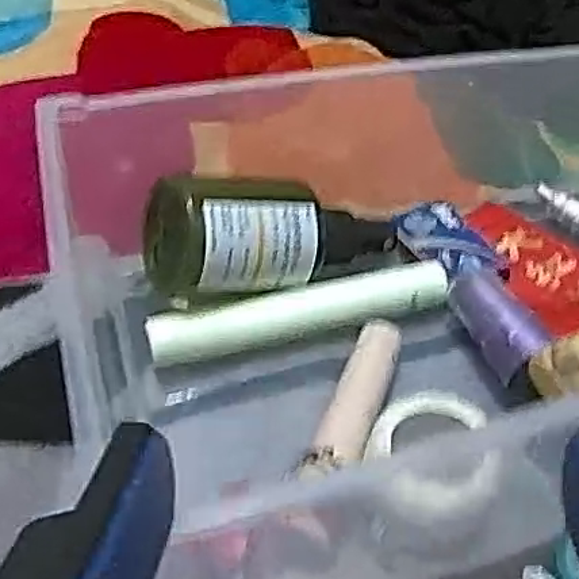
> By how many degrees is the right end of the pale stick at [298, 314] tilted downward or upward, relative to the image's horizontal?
14 degrees upward.
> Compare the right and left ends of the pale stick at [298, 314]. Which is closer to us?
The left end.
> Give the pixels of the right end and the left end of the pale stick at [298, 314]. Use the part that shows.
[446, 277] and [149, 349]
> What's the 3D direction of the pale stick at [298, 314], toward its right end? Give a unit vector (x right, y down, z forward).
(0.93, -0.22, 0.30)
